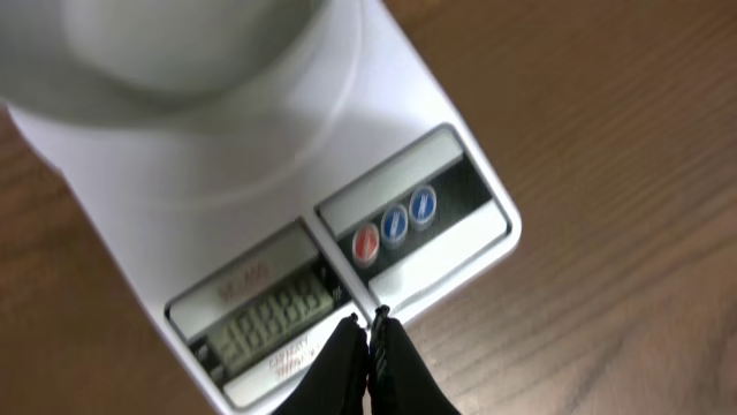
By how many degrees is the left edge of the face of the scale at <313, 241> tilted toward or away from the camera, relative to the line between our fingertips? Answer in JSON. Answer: {"direction": "toward", "degrees": 4}
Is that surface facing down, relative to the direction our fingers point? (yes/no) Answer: No.
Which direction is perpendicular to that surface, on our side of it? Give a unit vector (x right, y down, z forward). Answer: [0.07, 0.02, -1.00]
